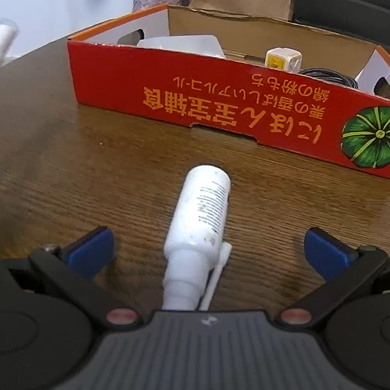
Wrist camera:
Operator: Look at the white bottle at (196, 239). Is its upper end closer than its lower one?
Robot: No
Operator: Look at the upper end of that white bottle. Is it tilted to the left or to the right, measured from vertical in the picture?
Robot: Right
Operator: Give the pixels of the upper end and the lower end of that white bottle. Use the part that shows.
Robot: (208, 164) and (183, 313)
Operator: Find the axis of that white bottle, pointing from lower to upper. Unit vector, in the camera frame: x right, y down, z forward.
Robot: x=0.15, y=-0.78, z=0.60
